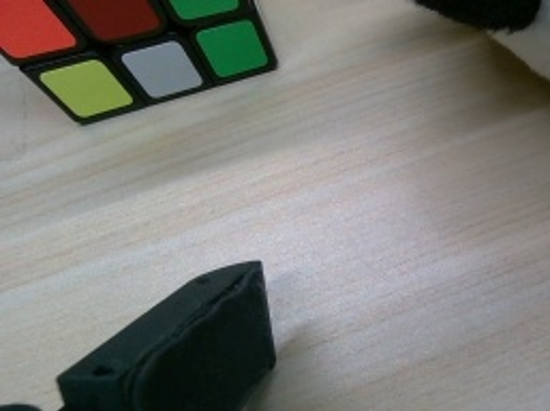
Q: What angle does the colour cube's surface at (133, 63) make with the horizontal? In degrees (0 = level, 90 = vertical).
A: 90 deg.
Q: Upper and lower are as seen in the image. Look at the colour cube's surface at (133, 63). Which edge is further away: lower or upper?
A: Lower.
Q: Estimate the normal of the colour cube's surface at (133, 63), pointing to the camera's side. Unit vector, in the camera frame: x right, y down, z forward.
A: x=0.20, y=0.77, z=-0.61
